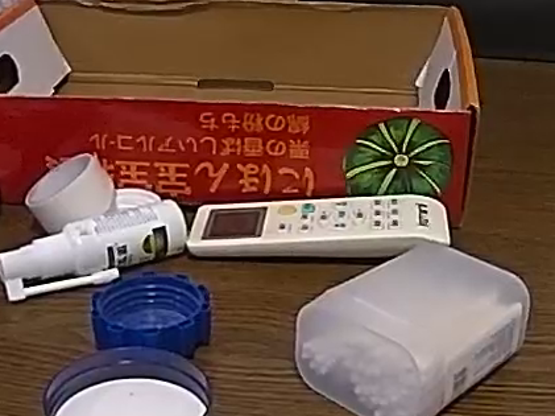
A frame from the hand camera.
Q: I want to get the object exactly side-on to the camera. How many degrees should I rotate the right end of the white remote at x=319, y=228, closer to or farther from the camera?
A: Turn it farther from the camera by 5 degrees.
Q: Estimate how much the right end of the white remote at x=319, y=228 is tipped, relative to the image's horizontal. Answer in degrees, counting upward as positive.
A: 3
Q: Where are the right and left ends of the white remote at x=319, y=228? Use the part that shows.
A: x=450, y=221 and x=187, y=235
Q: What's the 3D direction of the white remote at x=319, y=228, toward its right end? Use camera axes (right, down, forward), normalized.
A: (0.99, -0.05, -0.12)
